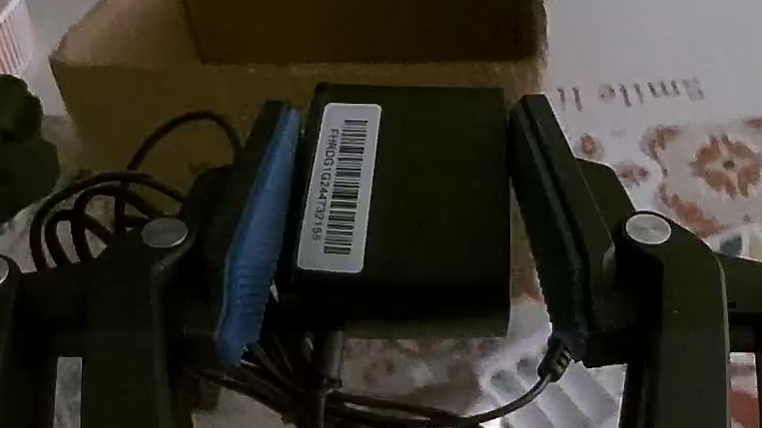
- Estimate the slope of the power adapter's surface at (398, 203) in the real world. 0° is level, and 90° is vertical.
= 12°
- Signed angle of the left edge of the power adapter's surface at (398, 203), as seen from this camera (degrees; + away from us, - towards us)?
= 4
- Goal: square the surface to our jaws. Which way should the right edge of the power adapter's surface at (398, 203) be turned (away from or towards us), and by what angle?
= Turn it 3° away from us
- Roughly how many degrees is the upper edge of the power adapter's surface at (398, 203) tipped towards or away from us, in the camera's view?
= 30° away
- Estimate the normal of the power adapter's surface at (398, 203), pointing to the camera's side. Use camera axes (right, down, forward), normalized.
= (-0.08, -0.48, -0.87)
